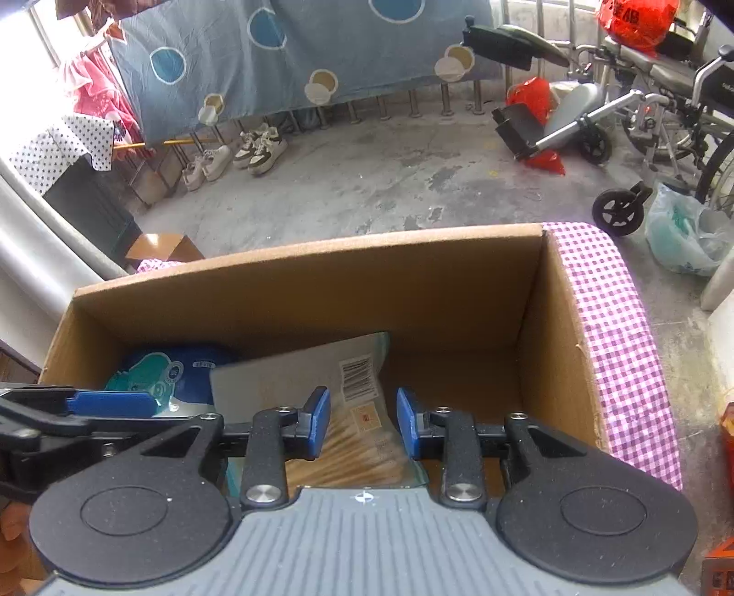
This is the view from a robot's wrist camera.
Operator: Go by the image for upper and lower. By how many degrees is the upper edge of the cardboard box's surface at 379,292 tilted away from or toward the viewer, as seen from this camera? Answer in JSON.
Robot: {"direction": "toward", "degrees": 51}
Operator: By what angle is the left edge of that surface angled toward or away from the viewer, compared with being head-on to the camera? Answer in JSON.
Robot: {"direction": "away", "degrees": 4}
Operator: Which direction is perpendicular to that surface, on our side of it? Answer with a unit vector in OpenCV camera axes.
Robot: x=-0.07, y=0.79, z=-0.61
